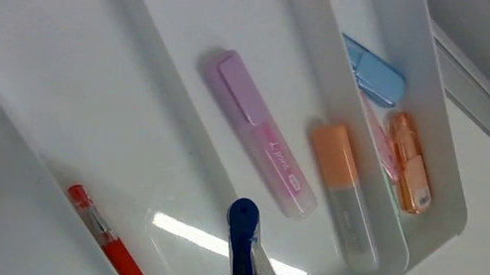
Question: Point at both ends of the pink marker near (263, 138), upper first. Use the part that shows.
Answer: (217, 53) and (305, 216)

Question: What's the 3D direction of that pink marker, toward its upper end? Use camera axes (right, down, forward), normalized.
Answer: [-0.49, -0.85, -0.20]

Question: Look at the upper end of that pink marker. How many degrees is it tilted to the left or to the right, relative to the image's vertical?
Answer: to the left by 28 degrees

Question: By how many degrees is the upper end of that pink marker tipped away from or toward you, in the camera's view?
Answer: toward me by 14 degrees

